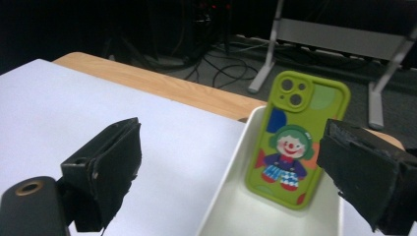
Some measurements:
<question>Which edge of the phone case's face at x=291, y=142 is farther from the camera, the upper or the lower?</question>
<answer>the lower edge</answer>
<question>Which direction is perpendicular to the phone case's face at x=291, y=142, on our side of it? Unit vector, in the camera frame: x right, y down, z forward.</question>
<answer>x=-0.39, y=0.17, z=-0.90</answer>
